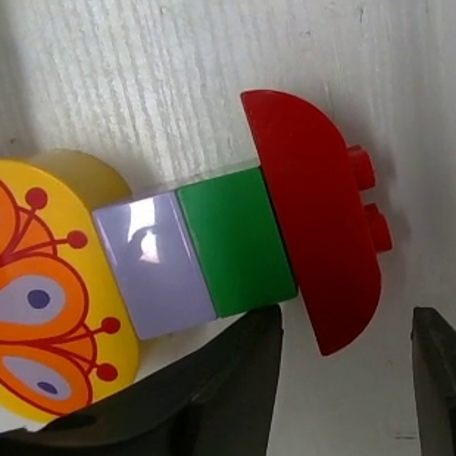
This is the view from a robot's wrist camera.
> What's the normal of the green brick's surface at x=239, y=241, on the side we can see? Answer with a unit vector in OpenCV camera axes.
(-0.12, 0.20, -0.97)
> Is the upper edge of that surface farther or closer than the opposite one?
Closer
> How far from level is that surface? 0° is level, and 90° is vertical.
1°
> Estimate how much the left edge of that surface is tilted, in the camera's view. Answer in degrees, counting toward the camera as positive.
-6
